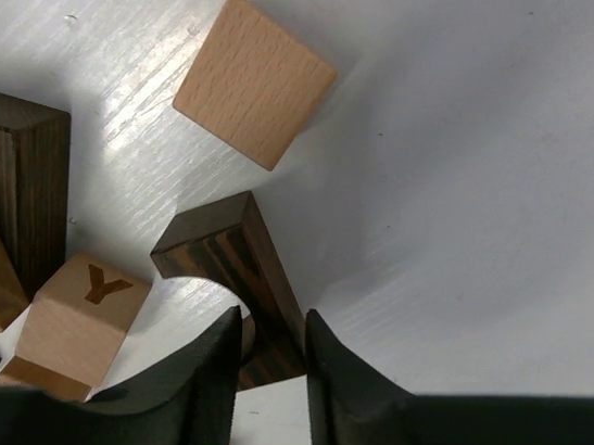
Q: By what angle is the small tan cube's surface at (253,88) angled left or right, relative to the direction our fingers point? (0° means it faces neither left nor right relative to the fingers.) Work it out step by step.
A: Normal (right, down, forward): [0.00, 0.40, -0.92]
Fingers: [0.00, -0.71, 0.71]
Result: 0 degrees
